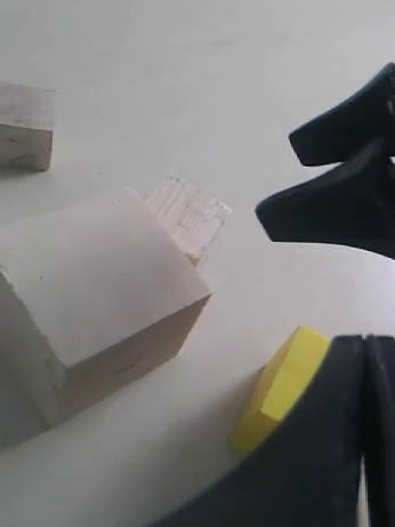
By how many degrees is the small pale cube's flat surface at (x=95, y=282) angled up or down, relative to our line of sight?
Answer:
31 degrees up
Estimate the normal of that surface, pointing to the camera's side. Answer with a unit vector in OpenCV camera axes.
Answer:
x=0.23, y=-0.54, z=-0.81
